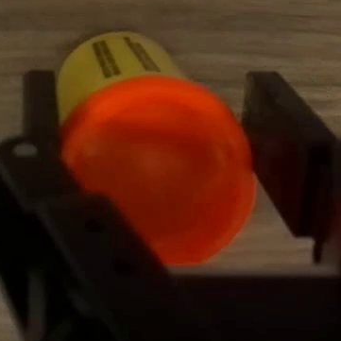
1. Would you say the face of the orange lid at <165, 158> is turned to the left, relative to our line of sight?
No.
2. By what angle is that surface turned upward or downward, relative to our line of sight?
Down by 23 deg.
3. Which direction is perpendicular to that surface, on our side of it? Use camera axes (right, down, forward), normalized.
x=0.14, y=0.40, z=-0.90
